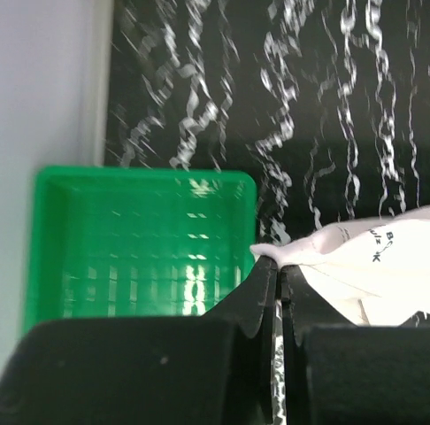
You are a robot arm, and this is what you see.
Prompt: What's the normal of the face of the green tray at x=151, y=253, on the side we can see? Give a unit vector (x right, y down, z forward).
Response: x=-0.06, y=-0.09, z=-0.99

